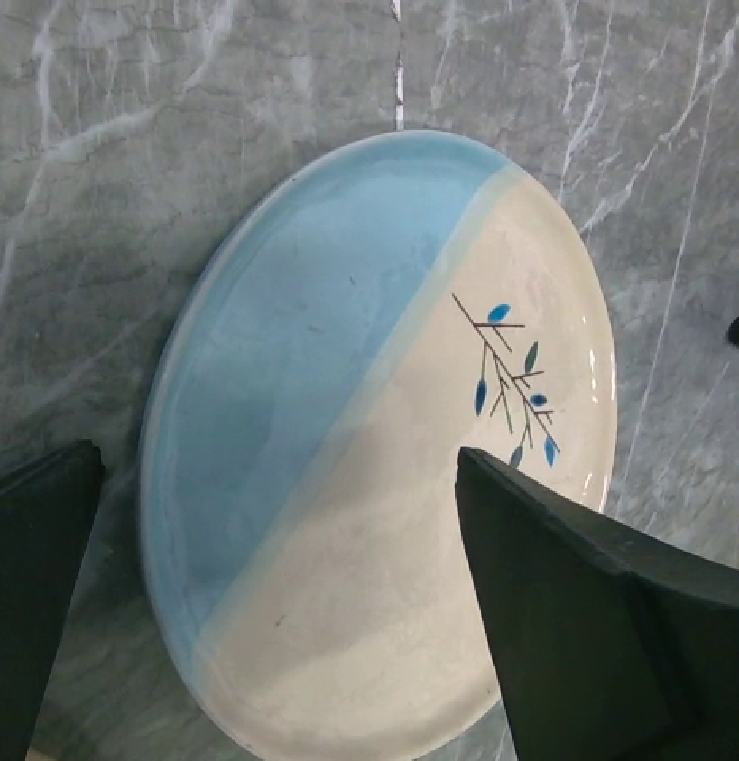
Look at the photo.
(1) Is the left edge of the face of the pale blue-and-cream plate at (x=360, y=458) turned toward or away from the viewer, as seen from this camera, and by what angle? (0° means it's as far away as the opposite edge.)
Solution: 40 deg toward
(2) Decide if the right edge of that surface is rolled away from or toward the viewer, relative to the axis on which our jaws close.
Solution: Away
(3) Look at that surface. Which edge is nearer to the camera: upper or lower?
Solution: Upper
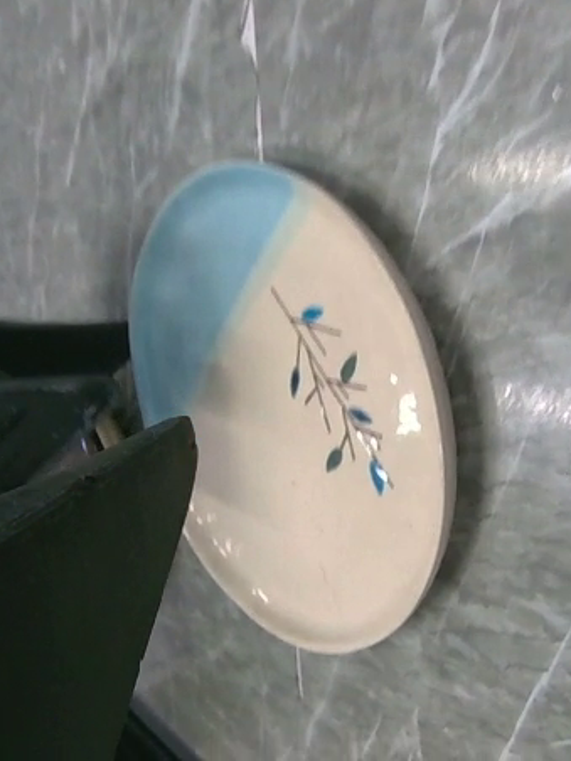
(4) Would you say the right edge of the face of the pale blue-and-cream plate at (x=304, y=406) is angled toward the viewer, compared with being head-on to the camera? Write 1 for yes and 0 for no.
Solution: 1
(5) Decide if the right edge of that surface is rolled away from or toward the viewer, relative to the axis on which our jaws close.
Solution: Toward
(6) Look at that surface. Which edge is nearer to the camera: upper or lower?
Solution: Upper
